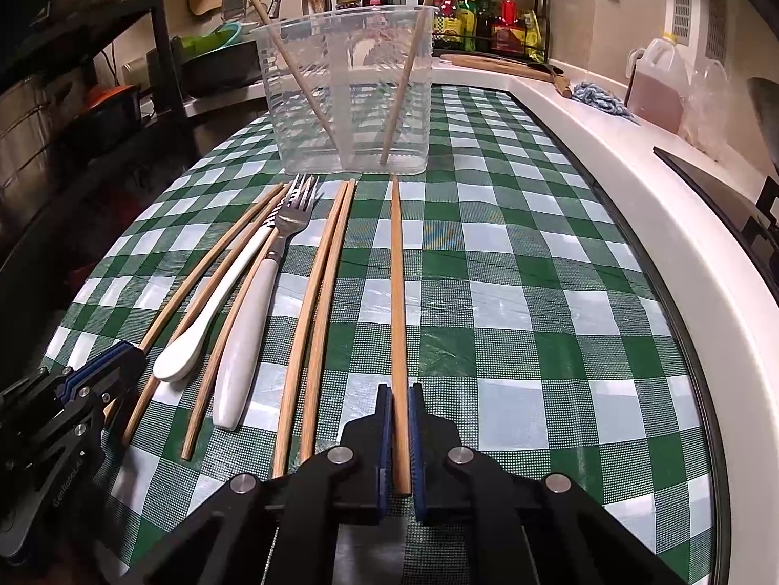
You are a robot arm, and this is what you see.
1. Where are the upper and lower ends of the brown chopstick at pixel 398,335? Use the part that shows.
394,174 and 403,495
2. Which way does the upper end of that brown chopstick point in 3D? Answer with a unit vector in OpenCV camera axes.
[0.00, -0.71, 0.71]
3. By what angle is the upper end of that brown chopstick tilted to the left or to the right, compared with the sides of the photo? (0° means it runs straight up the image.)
To the left by 2 degrees
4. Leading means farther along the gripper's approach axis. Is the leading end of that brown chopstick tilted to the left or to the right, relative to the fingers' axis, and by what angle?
To the left by 1 degree
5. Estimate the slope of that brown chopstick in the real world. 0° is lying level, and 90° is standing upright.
2 degrees
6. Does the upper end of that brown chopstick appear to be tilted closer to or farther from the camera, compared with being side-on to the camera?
Farther from the camera
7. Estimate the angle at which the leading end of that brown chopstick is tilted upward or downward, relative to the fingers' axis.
Upward by 35 degrees
